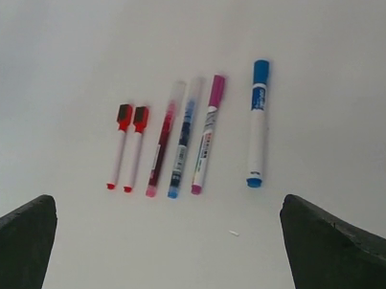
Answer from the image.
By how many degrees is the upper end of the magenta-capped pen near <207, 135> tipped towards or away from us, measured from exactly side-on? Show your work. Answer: Ends: upper <220, 75>; lower <195, 194>
Axis, lower to upper (right, down, forward): x=0.20, y=-0.90, z=0.38
Result: away from us by 25°
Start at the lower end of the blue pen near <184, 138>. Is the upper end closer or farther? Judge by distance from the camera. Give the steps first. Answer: Ends: upper <197, 77>; lower <172, 198>
Axis, lower to upper (right, down, forward): x=0.17, y=-0.89, z=0.42
Result: farther
